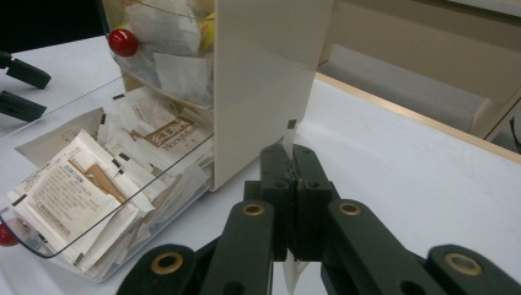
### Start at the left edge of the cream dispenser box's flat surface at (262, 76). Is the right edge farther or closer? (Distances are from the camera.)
Farther.

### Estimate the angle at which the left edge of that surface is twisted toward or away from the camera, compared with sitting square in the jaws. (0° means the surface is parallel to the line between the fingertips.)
51 deg toward the camera.

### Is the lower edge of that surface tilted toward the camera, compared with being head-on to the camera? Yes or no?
No.

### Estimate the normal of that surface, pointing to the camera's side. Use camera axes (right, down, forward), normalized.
(0.78, 0.48, -0.39)

